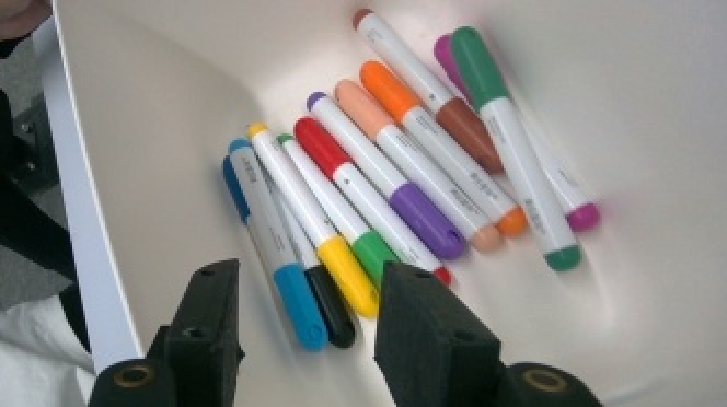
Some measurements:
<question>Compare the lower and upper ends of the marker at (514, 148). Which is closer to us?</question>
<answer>Lower.</answer>
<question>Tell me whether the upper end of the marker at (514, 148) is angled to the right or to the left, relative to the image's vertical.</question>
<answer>Left.</answer>
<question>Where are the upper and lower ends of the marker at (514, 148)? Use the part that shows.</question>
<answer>(461, 28) and (567, 269)</answer>
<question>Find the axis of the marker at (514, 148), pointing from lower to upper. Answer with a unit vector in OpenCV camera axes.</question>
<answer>x=-0.33, y=-0.91, z=0.25</answer>
